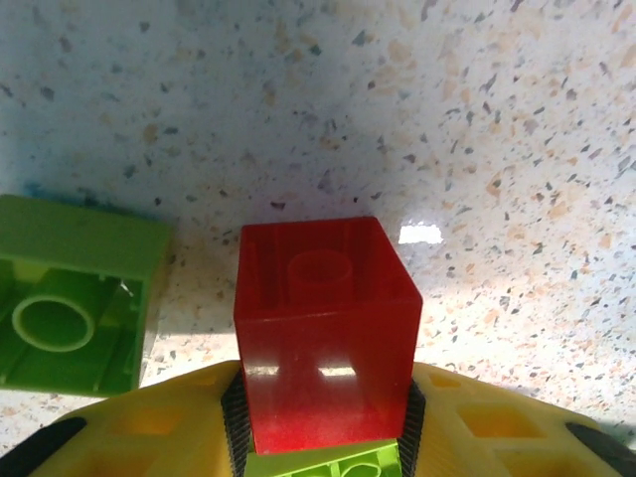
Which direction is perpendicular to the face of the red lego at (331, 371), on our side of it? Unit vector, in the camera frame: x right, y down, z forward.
x=0.14, y=0.45, z=-0.88
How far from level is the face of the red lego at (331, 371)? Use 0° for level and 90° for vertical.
2 degrees
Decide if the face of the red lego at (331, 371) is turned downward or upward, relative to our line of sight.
down
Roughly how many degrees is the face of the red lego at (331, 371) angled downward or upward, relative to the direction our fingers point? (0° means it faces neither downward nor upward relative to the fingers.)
0 degrees
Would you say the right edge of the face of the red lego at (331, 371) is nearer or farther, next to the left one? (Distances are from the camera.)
farther
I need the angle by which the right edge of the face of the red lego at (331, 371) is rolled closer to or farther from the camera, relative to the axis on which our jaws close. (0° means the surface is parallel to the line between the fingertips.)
farther by 9 degrees
